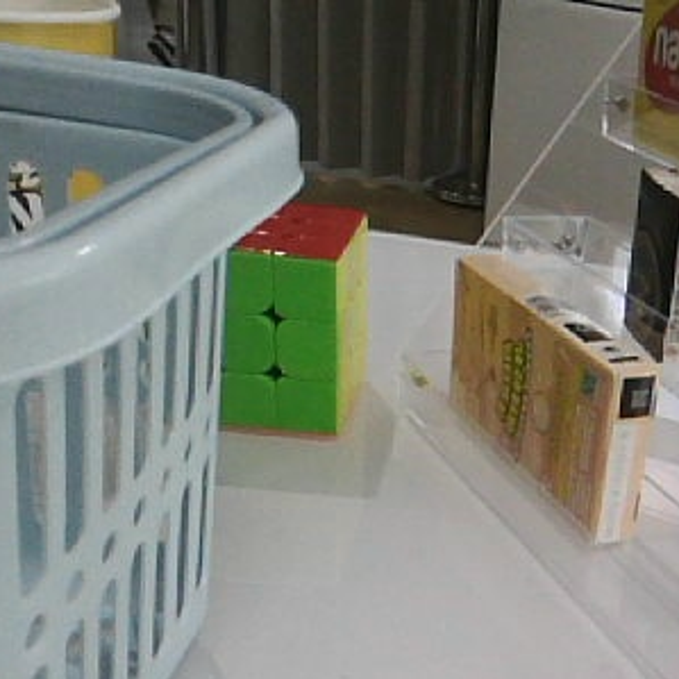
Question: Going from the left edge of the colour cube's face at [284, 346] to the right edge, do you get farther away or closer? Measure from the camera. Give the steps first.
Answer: Normal (right, down, forward): [-0.16, 0.38, -0.91]
Result: Closer.

